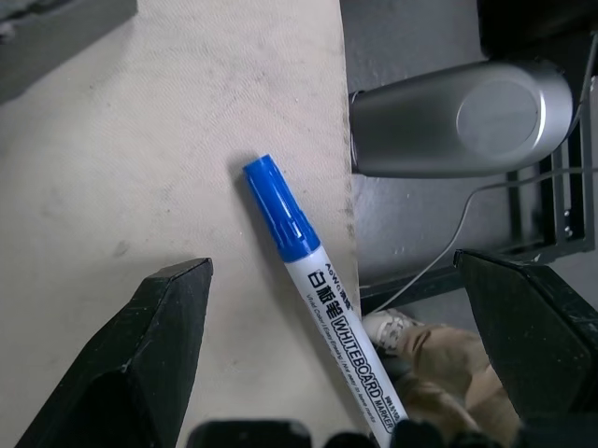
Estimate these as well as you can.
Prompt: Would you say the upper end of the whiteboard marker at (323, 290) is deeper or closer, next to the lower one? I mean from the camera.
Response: Closer

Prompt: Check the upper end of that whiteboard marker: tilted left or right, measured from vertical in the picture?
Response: Left

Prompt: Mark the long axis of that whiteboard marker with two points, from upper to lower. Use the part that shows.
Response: (255, 160) and (401, 440)

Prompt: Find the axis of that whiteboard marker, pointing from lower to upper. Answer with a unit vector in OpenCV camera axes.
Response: (-0.45, -0.88, -0.18)

